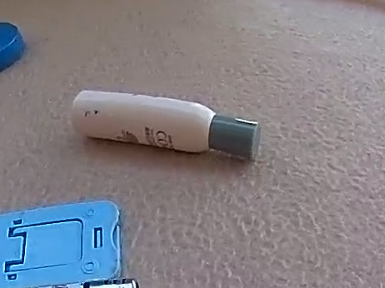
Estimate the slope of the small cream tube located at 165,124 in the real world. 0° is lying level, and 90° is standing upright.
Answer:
4°.
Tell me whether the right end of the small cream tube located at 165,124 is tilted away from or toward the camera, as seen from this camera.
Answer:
Toward.
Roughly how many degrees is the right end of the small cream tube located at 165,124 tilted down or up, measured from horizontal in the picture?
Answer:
9° down.
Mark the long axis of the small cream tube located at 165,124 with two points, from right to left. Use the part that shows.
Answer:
258,143 and 70,112
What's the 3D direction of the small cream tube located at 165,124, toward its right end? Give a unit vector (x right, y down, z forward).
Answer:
(0.96, 0.17, -0.21)
